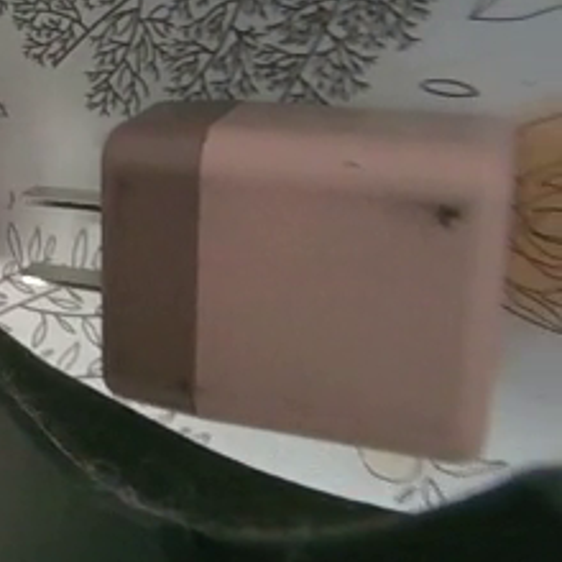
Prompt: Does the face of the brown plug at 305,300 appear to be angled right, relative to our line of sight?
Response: no

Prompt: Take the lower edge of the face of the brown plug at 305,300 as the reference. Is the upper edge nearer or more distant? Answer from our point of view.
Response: nearer

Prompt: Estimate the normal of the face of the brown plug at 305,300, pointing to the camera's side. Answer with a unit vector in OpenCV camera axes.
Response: x=-0.18, y=0.31, z=-0.93

